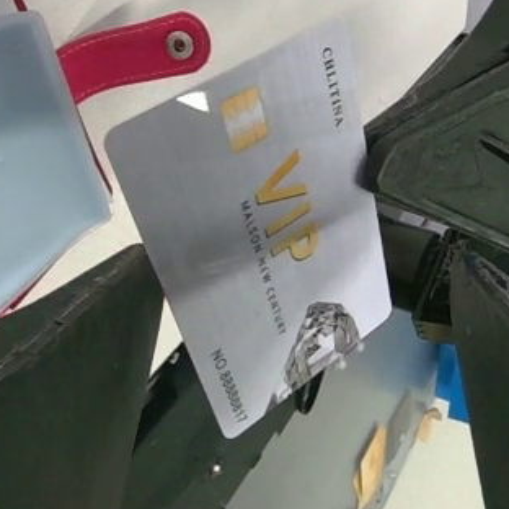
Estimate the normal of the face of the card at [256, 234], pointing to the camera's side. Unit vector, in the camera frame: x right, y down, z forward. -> x=0.54, y=0.39, z=-0.74
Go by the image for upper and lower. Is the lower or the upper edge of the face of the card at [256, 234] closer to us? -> The upper edge.
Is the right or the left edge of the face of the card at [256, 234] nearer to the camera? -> The left edge.
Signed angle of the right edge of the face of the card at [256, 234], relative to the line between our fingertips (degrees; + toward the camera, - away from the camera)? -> -39
